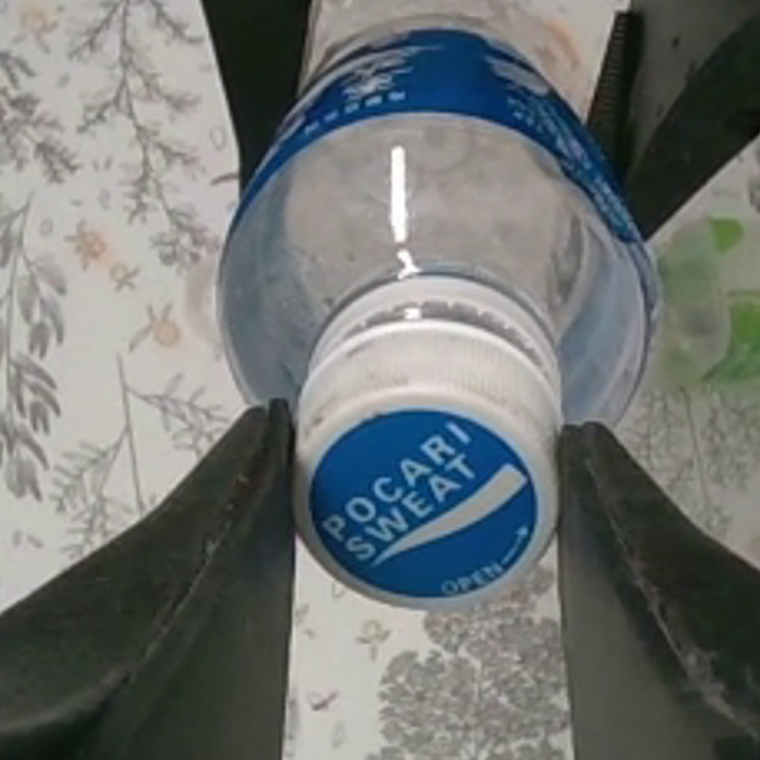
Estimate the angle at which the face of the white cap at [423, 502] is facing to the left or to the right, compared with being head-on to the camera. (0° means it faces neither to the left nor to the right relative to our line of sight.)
3 deg left

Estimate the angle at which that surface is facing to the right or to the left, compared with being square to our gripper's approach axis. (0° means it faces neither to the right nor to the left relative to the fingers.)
2 deg left

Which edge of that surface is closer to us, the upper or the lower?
upper

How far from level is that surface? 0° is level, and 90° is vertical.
51 deg

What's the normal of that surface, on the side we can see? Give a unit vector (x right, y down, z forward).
[-0.08, 0.46, -0.88]

